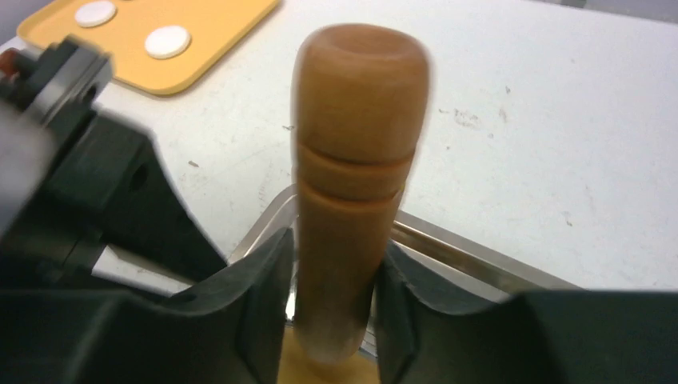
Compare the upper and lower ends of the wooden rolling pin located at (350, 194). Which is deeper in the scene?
the lower end
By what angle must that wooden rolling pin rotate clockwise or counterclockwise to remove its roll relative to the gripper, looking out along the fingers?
turn it 4 degrees counterclockwise
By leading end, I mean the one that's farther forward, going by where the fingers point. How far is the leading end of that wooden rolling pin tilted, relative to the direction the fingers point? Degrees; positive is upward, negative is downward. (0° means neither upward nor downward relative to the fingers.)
75
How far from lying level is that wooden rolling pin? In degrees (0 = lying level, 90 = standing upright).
66 degrees
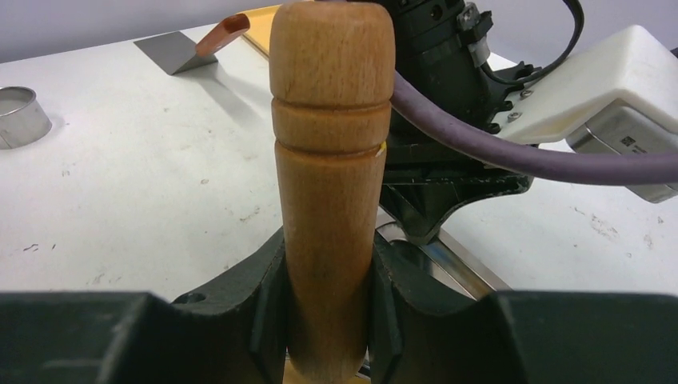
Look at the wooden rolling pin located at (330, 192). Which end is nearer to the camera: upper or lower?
the upper end
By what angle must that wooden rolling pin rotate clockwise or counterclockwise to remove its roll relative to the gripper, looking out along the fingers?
turn it 1 degree counterclockwise
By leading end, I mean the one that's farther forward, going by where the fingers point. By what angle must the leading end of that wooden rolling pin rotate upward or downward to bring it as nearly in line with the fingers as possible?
turn it 67 degrees downward
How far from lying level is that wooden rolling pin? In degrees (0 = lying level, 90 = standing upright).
72 degrees
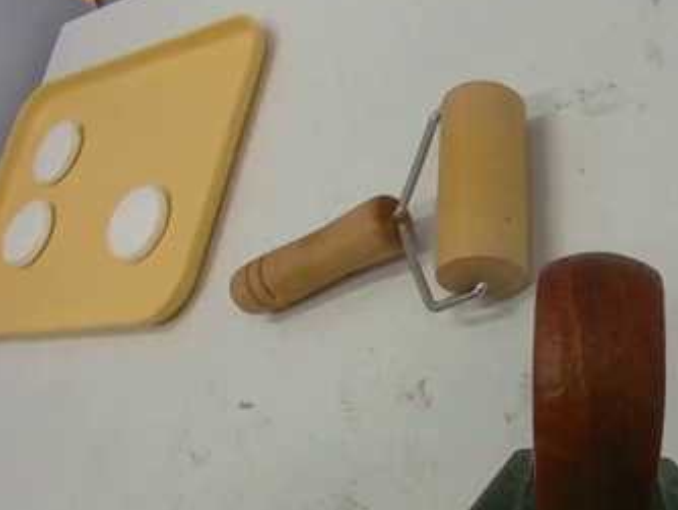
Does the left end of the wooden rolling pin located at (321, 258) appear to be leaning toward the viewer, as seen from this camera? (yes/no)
no
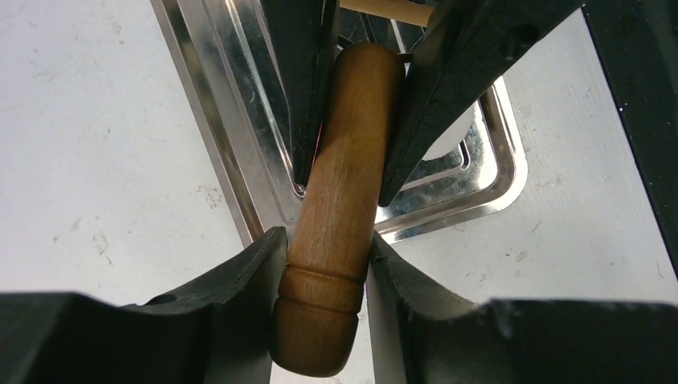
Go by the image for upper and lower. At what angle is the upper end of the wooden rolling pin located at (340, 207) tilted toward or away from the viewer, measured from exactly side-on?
11 degrees away from the viewer
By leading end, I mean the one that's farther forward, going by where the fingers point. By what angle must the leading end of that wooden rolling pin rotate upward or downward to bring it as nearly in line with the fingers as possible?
turn it 28 degrees downward
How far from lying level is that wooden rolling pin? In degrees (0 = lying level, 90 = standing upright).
21 degrees
